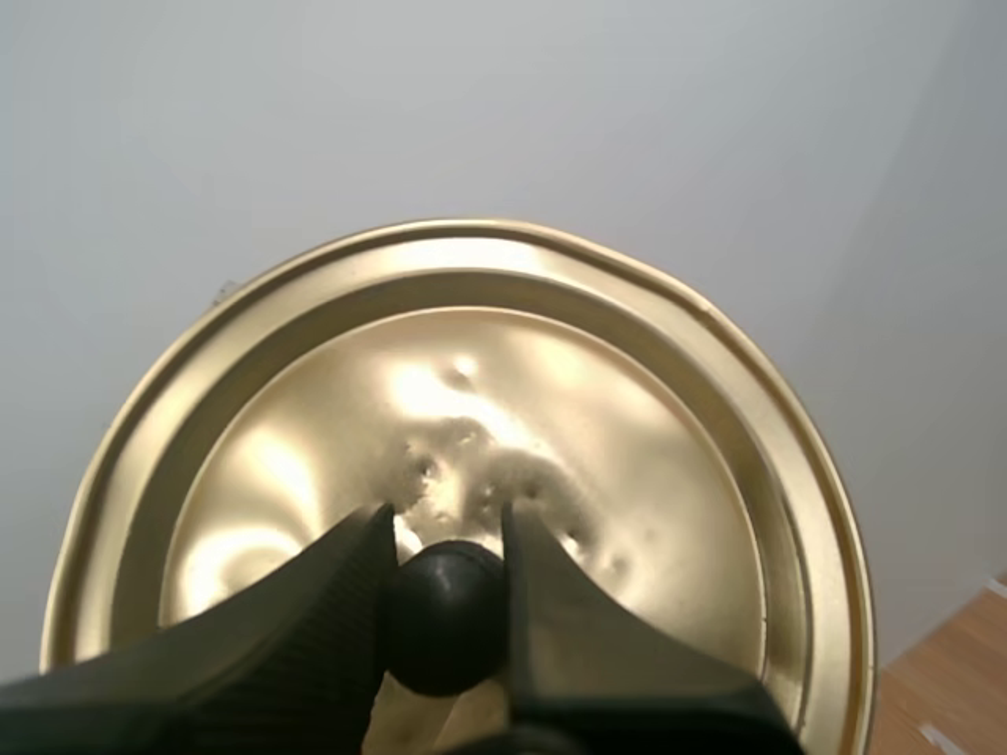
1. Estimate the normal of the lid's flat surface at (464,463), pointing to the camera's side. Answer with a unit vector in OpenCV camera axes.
(-0.05, -0.18, -0.98)
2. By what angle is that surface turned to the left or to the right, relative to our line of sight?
6 deg left.
